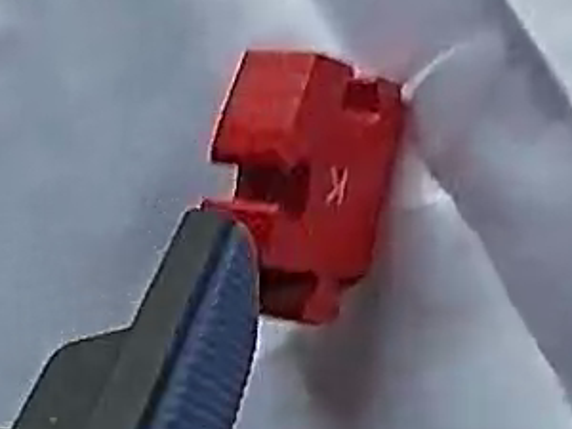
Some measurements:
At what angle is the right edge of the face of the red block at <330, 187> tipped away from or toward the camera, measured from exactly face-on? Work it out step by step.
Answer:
Normal (right, down, forward): (0.75, 0.11, -0.65)
Result: Away from the camera by 51°
